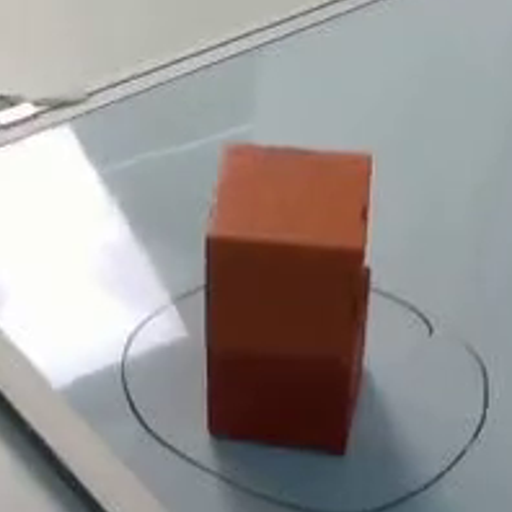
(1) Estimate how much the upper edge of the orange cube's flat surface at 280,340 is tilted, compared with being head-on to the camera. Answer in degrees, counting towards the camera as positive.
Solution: 47
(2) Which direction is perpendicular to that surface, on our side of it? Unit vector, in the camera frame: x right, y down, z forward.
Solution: x=-0.10, y=0.69, z=-0.72
